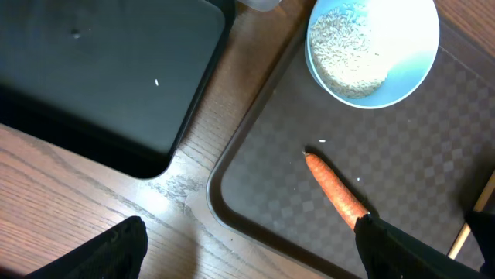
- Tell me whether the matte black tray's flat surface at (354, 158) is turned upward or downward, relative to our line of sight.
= Down.
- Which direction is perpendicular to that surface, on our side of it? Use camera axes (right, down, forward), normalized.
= [0.07, 0.17, -0.98]
